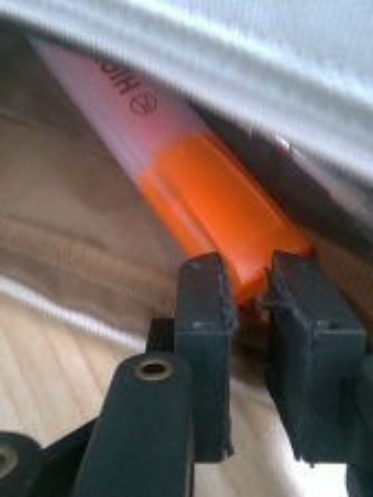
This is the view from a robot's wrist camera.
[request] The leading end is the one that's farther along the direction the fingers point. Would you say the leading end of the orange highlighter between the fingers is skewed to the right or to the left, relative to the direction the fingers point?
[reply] to the left
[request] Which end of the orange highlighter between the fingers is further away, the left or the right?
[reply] the left end
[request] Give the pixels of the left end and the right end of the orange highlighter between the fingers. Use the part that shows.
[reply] (41, 30) and (286, 275)
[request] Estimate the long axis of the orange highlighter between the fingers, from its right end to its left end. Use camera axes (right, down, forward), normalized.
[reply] x=-0.65, y=-0.69, z=0.33
